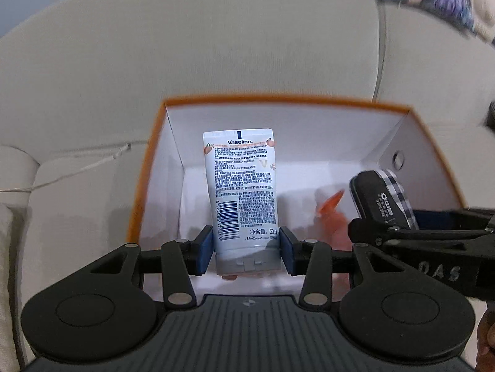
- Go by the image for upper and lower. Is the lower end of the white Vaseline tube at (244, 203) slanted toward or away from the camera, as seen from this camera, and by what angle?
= toward by 14°
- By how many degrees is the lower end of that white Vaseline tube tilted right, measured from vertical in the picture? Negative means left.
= 4
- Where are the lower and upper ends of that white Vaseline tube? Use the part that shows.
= (249, 277) and (240, 129)
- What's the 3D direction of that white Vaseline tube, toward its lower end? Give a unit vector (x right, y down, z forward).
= x=0.07, y=0.95, z=-0.29
